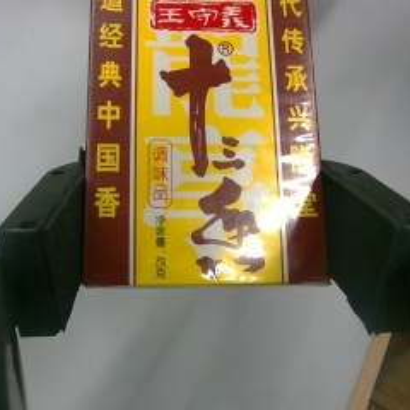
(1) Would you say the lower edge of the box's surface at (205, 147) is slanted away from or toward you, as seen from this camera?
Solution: toward
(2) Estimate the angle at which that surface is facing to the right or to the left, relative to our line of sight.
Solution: 8° right
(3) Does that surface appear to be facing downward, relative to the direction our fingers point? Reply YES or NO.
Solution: NO
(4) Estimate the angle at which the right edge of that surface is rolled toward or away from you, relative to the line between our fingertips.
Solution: 3° away
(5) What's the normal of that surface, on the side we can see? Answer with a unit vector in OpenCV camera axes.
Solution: x=0.13, y=-0.16, z=-0.98
